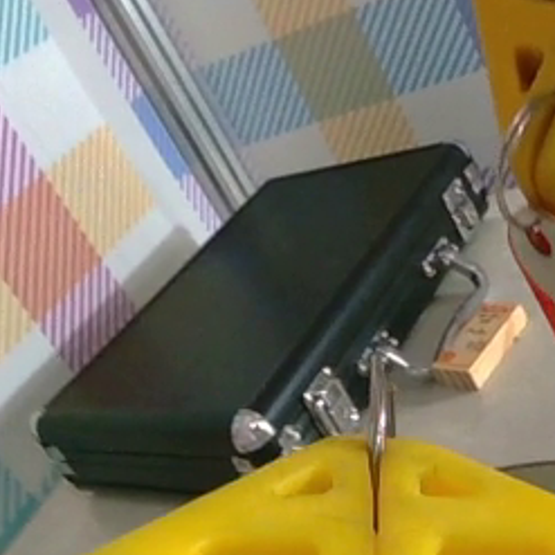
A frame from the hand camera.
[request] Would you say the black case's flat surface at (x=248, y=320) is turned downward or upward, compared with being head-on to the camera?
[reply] Up.
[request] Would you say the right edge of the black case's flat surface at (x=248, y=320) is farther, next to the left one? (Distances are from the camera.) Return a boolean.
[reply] False
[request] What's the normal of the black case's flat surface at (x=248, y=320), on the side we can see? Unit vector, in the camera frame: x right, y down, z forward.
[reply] [-0.46, -0.79, -0.40]
